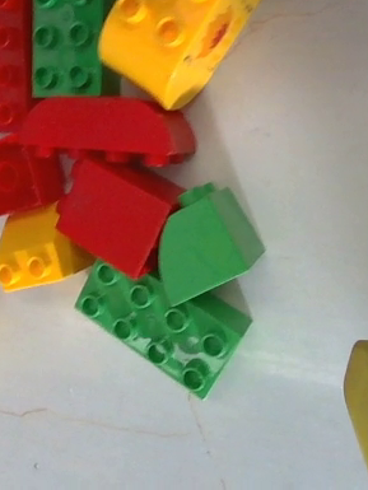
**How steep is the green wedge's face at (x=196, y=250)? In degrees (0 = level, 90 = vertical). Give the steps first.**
Normal (right, down, forward): x=-0.30, y=0.19, z=-0.93
Up: x=-0.32, y=0.20, z=-0.93
Result: 1 deg.

